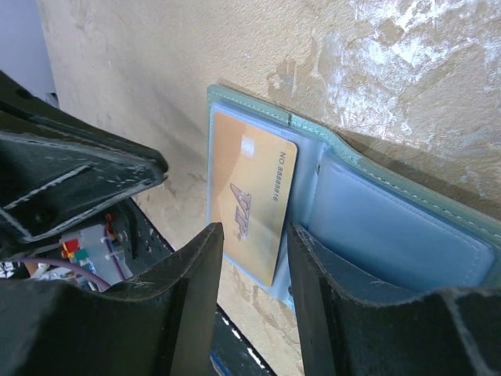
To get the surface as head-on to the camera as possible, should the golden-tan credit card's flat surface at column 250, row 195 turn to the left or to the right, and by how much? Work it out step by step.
Normal (right, down, forward): [-0.71, 0.29, -0.65]
Result: Turn it 48° right
